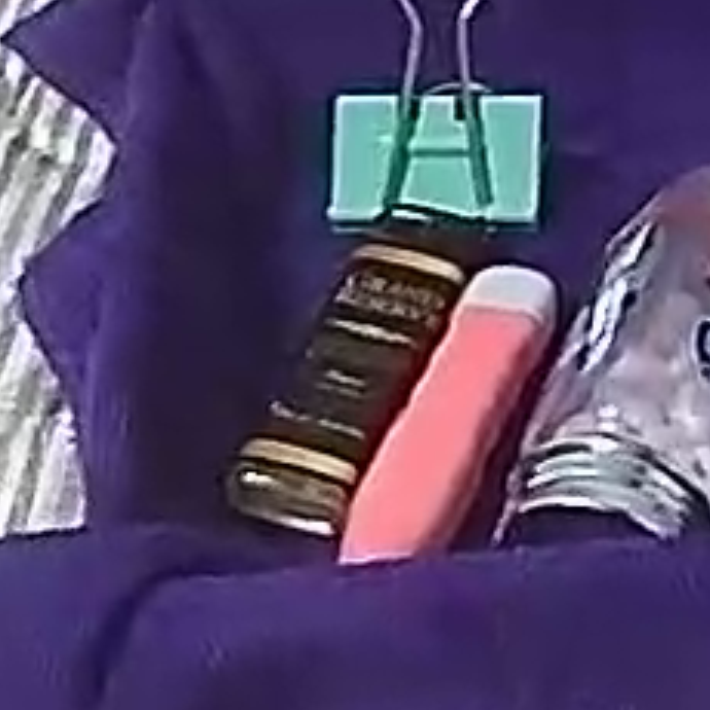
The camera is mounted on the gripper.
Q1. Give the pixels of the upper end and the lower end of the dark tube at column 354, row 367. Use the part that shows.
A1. column 445, row 200 and column 267, row 535

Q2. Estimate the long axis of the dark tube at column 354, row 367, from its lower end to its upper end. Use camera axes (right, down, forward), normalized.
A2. [0.34, -0.63, 0.70]

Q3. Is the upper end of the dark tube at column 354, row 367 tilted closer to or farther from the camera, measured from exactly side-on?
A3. farther

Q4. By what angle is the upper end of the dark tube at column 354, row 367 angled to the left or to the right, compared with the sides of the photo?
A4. right by 28°

